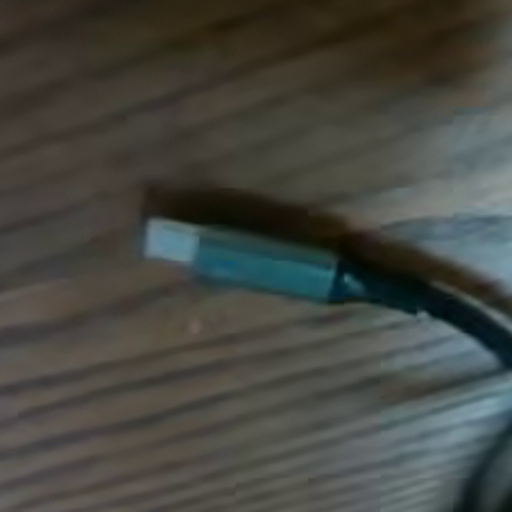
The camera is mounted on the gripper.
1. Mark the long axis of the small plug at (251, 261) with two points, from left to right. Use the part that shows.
(141, 237) and (350, 283)
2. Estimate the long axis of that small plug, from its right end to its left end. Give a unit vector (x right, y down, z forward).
x=-0.94, y=-0.26, z=0.22
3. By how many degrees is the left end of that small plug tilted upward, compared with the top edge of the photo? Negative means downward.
12
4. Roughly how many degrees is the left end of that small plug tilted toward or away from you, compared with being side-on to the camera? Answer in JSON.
{"direction": "away", "degrees": 13}
